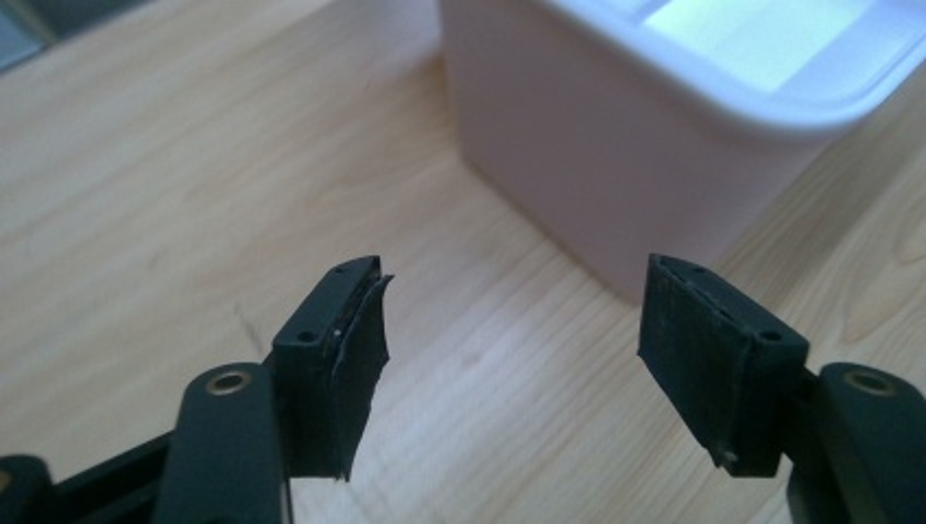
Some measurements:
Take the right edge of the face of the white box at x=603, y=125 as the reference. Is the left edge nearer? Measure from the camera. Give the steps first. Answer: Normal (right, down, forward): (-0.73, 0.65, -0.20)
Result: no
